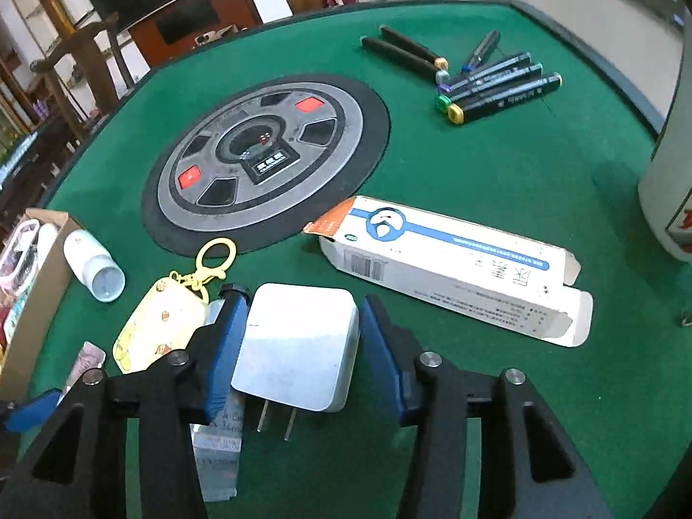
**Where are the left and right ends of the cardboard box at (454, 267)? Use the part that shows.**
(308, 215) and (594, 318)

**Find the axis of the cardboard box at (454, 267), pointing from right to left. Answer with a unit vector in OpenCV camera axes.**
[-0.87, -0.35, 0.35]

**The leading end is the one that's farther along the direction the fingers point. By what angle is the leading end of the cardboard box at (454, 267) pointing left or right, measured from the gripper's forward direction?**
left by 54 deg

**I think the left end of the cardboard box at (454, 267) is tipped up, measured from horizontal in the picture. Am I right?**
yes

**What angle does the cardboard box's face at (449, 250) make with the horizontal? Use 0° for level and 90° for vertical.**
0 deg

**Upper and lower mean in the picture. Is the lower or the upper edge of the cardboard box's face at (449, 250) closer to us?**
the lower edge

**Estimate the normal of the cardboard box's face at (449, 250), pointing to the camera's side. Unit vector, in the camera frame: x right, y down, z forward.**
[-0.18, -0.48, -0.86]

